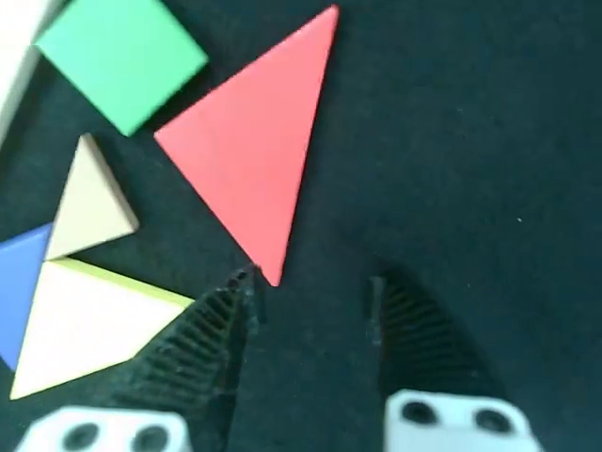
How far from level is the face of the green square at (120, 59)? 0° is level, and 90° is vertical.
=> 1 degree
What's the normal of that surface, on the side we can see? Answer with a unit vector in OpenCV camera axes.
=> x=0.07, y=0.40, z=-0.91
